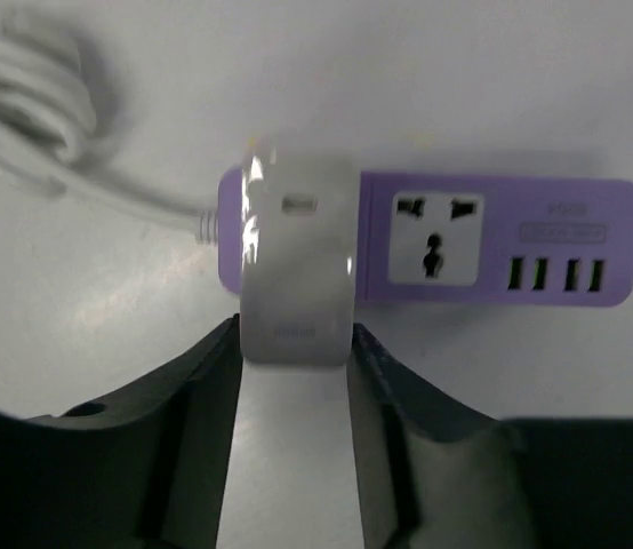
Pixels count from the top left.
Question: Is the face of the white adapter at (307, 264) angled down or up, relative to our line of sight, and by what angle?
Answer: 8° down

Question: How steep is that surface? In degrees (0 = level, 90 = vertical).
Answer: 6°

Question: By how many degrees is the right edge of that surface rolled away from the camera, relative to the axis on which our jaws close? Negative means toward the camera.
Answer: 6

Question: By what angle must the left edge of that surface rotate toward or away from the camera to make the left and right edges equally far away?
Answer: turn it 5° away from the camera

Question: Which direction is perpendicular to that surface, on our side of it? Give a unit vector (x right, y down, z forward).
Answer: [0.10, 0.16, -0.98]

